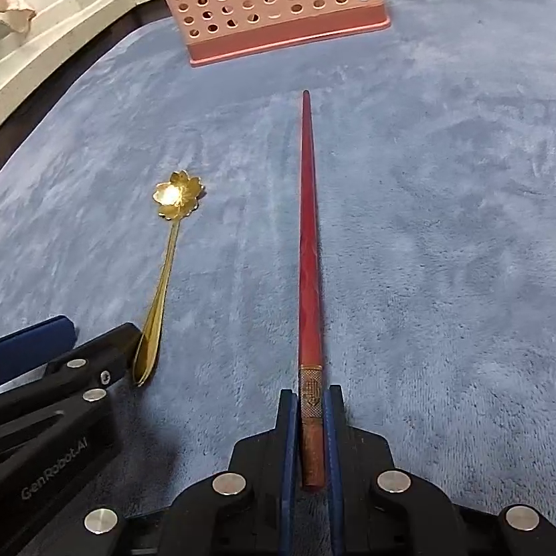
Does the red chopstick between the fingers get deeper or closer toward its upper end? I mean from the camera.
Deeper.
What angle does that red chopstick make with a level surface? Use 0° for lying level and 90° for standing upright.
5°.
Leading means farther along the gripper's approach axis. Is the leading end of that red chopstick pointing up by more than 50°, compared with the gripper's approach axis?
No.
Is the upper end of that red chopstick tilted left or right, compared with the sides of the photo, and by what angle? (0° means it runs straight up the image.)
Left by 1°.
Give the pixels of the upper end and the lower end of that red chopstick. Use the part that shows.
column 306, row 91 and column 314, row 490
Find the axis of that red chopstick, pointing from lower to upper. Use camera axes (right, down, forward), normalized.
(0.03, -0.76, 0.65)
